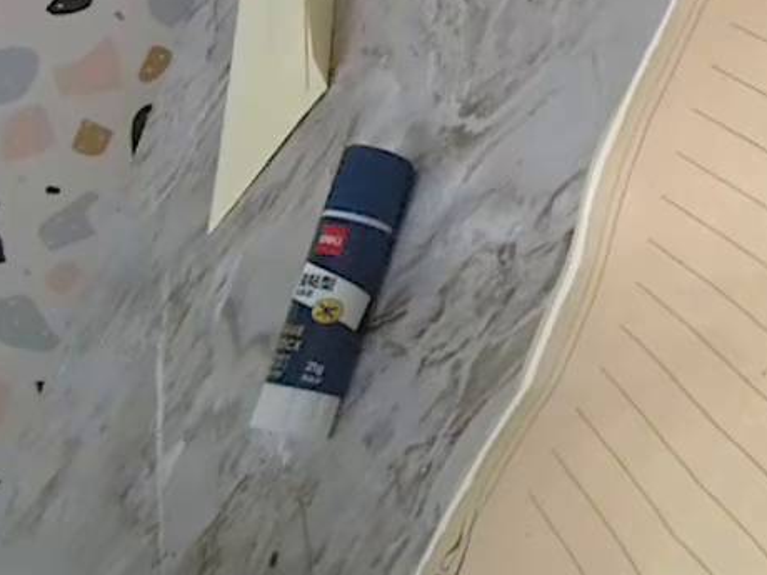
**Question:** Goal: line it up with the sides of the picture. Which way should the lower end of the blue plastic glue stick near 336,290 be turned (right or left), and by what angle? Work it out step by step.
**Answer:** Ends: lower 287,440; upper 381,149
Result: Turn it 18 deg right

